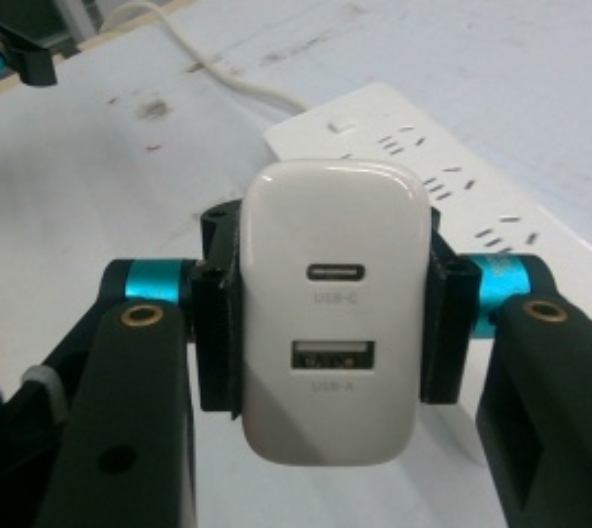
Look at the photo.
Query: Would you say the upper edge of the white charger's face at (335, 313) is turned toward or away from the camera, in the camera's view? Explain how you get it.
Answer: Normal (right, down, forward): x=0.01, y=0.12, z=-0.99
Result: toward the camera
